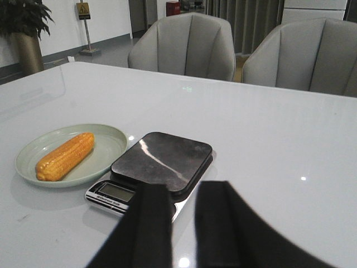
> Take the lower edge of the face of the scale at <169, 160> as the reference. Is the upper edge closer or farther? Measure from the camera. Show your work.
Normal (right, down, forward): (-0.02, -0.86, -0.50)
Result: farther
